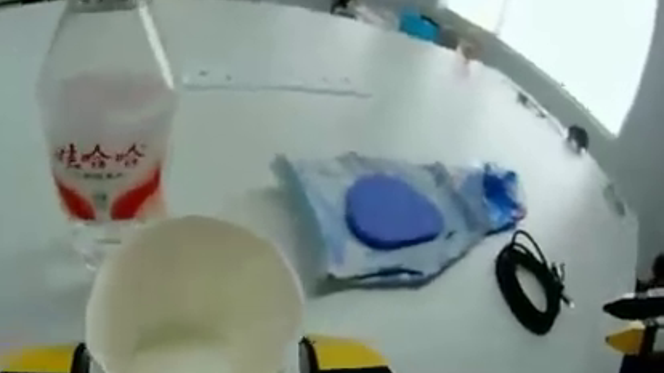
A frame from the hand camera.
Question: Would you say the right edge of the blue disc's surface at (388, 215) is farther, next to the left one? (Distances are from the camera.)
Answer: yes

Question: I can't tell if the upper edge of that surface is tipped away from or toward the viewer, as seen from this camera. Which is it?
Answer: away

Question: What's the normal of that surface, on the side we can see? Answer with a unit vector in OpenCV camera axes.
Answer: x=0.40, y=-0.69, z=-0.60

